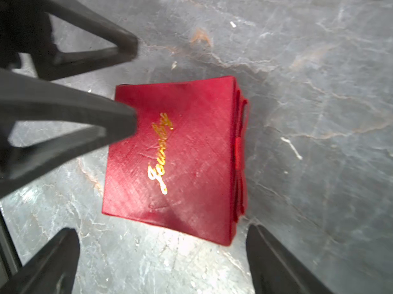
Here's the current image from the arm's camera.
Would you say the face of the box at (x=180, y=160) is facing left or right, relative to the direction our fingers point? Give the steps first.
Normal (right, down, forward): x=-0.27, y=-0.06, z=-0.96
Fingers: x=-0.13, y=-0.57, z=0.82
Result: left

